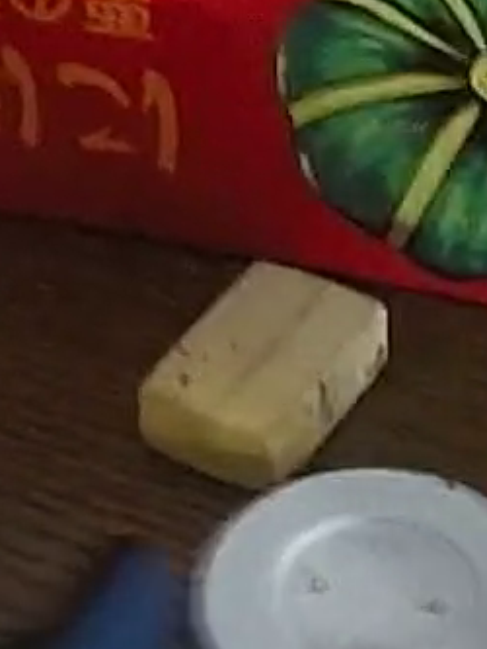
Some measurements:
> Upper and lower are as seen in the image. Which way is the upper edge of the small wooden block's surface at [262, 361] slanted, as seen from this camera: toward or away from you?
Away.
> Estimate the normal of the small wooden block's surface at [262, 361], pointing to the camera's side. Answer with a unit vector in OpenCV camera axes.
x=-0.01, y=-0.74, z=-0.68
